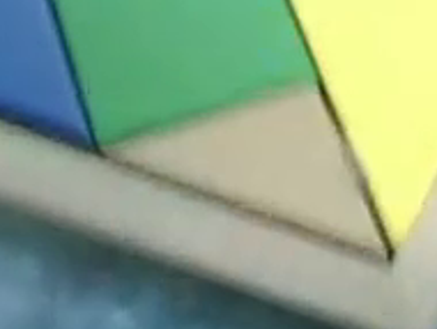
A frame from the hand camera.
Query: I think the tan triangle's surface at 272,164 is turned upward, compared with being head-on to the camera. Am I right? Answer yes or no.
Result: Yes
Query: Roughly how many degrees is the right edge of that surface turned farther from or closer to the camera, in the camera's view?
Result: 11° closer to the camera
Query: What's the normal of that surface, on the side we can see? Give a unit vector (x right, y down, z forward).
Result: x=-0.21, y=-0.36, z=-0.91
